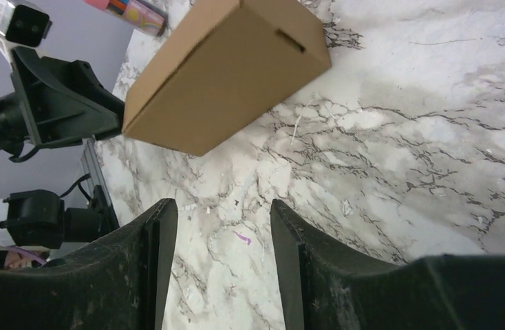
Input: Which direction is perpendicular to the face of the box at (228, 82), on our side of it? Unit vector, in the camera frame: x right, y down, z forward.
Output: [0.16, 0.91, -0.39]
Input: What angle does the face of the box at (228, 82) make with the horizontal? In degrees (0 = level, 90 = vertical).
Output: 90°
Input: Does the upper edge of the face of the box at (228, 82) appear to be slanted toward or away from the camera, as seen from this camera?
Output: toward
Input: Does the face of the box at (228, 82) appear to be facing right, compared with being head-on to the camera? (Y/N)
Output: Y
